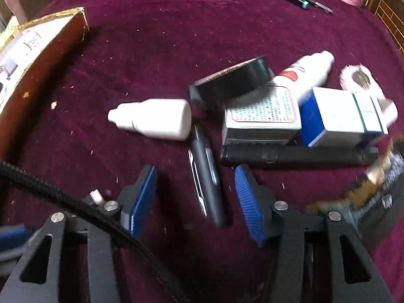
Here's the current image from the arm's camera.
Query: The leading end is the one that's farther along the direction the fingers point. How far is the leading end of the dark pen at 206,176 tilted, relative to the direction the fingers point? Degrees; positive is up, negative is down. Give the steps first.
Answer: Ends: upper 195,124; lower 217,227
Axis, lower to upper (right, down, forward): (-0.20, -0.94, 0.26)
Fingers: (-0.04, -0.41, 0.91)
Result: 50
